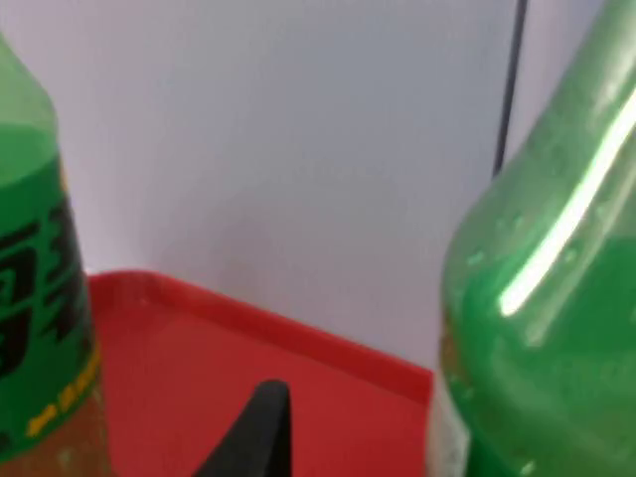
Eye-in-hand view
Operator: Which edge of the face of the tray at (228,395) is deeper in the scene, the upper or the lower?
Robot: upper
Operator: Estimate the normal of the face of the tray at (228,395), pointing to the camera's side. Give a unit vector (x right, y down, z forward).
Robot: (-0.02, -0.88, -0.48)
